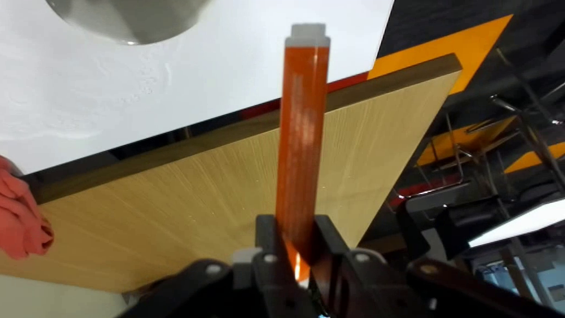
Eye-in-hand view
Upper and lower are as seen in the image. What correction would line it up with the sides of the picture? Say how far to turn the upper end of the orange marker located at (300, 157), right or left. turn it 3° left
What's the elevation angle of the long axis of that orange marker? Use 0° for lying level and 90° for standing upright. 46°
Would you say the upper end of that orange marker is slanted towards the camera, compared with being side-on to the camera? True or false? true
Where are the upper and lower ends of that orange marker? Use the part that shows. (307, 24) and (294, 281)
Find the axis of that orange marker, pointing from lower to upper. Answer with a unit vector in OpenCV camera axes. x=0.03, y=-0.96, z=-0.28
